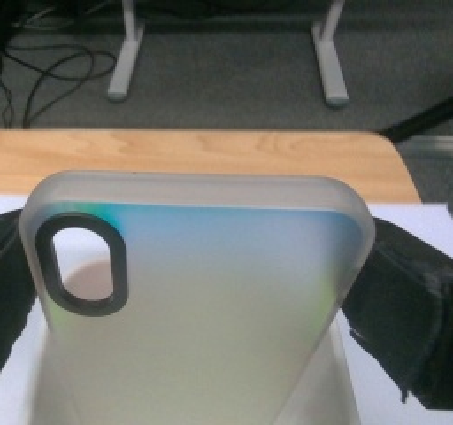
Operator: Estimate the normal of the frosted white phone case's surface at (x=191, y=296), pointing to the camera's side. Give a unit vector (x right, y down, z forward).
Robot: x=0.11, y=0.56, z=-0.82
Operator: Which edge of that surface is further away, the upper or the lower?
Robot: The lower edge
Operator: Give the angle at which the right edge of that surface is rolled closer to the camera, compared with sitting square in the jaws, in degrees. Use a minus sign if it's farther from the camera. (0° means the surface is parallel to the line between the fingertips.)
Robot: 4
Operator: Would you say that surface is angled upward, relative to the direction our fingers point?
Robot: No
